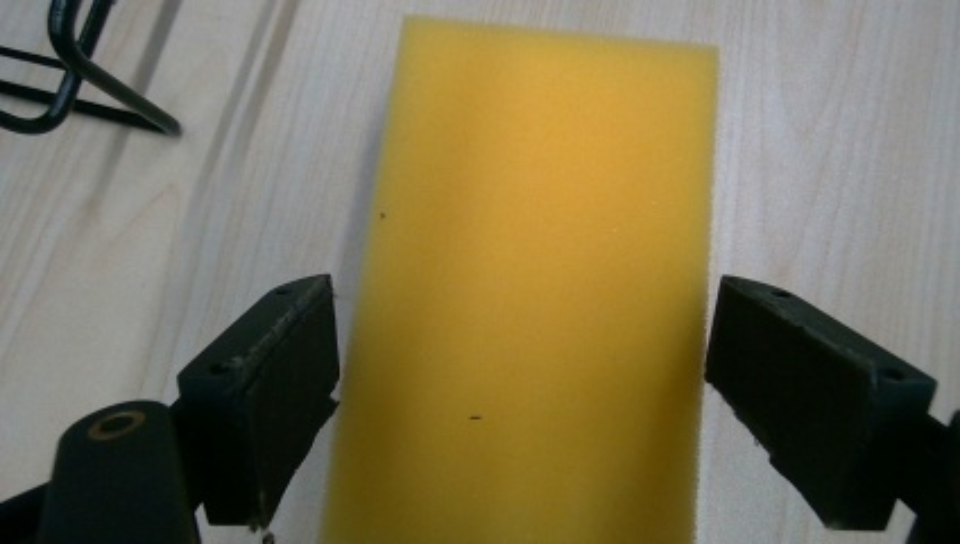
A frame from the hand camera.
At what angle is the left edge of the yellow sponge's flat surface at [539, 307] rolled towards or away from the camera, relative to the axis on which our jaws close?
0°
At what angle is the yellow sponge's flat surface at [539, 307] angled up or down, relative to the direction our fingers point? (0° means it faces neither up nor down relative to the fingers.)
28° up
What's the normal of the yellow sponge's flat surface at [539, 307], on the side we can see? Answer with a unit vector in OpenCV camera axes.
x=-0.01, y=-0.17, z=-0.99
